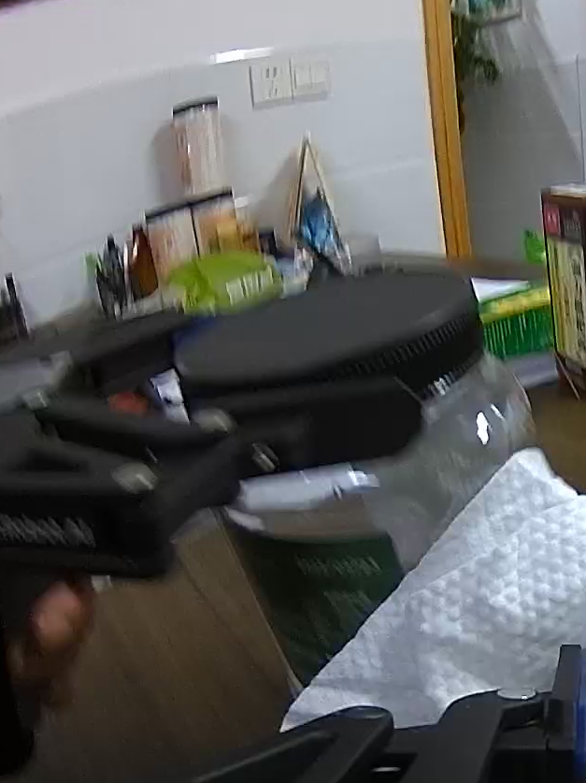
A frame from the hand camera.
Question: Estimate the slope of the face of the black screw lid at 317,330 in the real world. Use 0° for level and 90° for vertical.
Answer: 3°

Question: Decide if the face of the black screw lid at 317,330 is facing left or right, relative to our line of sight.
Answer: left

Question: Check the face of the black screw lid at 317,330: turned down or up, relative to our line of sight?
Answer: up

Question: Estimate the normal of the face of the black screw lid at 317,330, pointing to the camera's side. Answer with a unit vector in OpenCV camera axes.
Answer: x=-0.26, y=-0.90, z=-0.35

